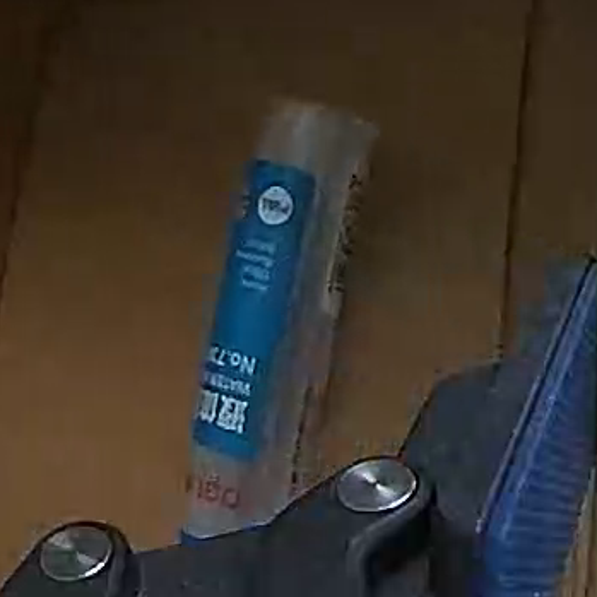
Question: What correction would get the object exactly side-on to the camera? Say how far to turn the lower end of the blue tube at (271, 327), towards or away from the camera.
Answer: Turn it away from the camera by 3 degrees.

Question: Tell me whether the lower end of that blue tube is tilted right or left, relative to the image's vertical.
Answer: Left.

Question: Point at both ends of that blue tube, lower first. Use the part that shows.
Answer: (230, 549) and (327, 106)

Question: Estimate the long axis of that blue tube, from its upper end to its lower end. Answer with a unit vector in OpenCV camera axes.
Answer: [-0.25, 0.97, -0.08]

